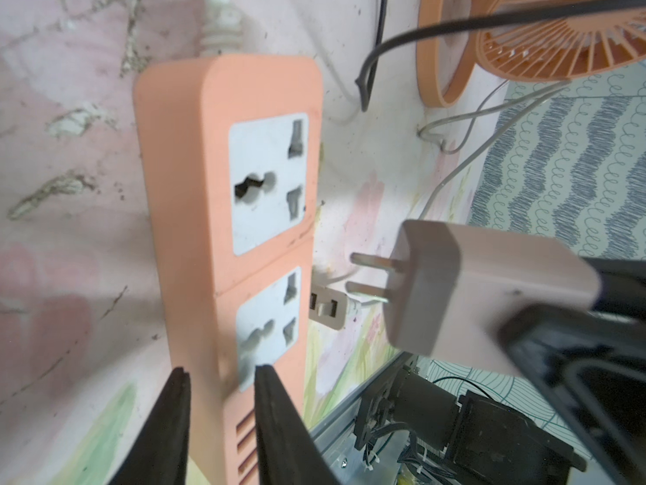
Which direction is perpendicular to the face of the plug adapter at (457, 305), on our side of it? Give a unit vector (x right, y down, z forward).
x=-0.09, y=0.47, z=-0.88
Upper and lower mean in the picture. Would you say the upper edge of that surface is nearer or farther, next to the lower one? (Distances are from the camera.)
Nearer.
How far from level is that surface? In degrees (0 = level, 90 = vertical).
64 deg.
